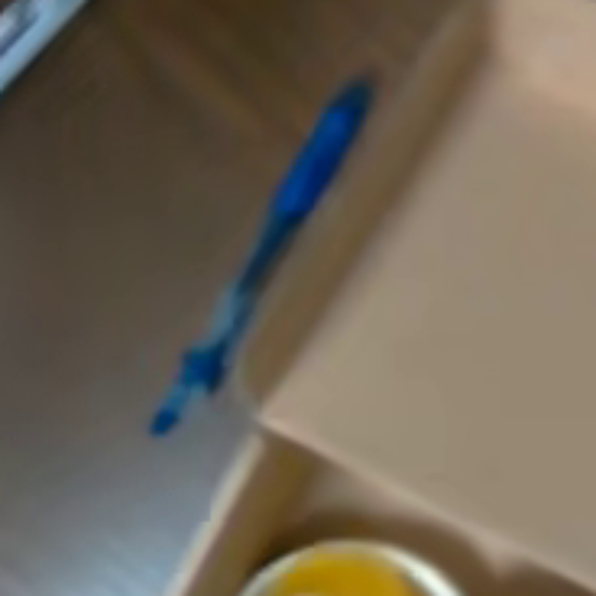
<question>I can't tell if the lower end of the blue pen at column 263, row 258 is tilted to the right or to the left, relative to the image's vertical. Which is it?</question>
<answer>to the left</answer>
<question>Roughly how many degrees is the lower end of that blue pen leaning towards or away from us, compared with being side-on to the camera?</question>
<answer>towards us by 2°</answer>
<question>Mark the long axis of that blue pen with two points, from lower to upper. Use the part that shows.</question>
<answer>column 164, row 437 and column 363, row 78</answer>
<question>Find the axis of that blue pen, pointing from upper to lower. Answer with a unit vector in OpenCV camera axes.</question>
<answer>[-0.48, 0.87, -0.02]</answer>
